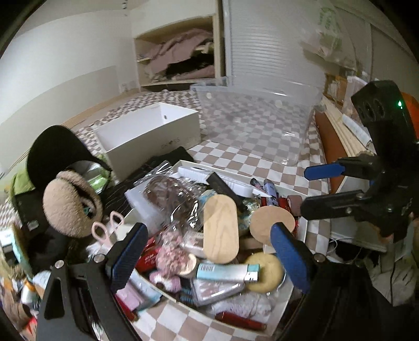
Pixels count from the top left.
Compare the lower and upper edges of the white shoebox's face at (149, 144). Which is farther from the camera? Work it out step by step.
Normal (right, down, forward): x=0.71, y=0.41, z=-0.58
Result: The lower edge.
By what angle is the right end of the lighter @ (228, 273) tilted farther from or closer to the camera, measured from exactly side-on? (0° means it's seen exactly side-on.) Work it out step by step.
Ends: right (260, 274); left (195, 271)
Axis, left to right (right, down, forward): x=0.90, y=-0.18, z=-0.39
Result: Closer to the camera by 20 degrees.
